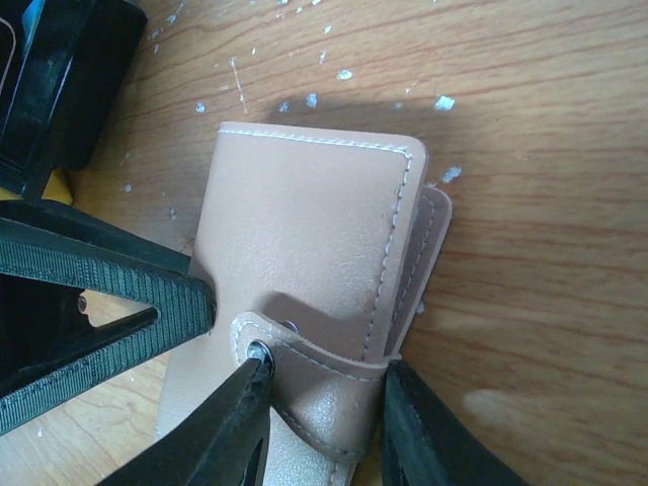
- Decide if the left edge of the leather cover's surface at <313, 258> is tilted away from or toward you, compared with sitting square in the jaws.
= away
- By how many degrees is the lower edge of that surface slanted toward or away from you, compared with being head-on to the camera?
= toward by 3 degrees
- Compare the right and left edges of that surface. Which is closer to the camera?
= right
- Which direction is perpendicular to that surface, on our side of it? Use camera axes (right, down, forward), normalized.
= x=-0.61, y=-0.07, z=-0.79
